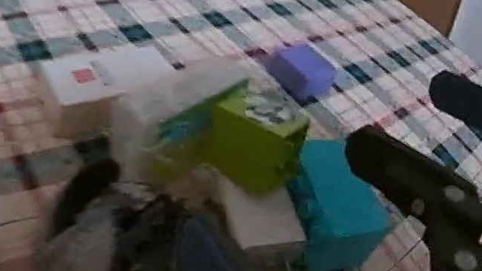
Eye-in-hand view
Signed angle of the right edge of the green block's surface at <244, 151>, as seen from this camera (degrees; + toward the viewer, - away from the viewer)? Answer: 34
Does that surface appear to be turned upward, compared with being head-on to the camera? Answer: no
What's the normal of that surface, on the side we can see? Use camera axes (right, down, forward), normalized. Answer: (-0.54, 0.29, -0.79)
